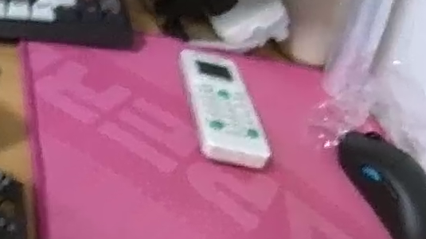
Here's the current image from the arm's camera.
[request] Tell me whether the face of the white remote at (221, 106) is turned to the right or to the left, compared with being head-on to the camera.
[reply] To the right.
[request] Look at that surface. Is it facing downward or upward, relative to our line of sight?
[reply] Upward.
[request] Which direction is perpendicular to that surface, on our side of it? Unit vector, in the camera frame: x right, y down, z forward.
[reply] [0.30, -0.79, -0.54]
